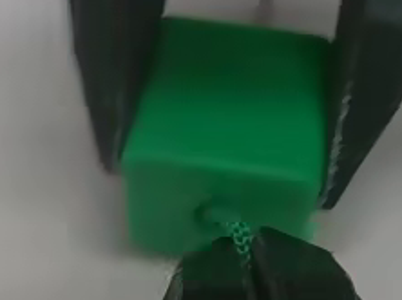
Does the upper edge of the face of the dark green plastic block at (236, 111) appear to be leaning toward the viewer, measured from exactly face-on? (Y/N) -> N
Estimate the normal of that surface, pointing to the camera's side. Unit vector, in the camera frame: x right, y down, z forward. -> [0.02, -0.62, -0.78]
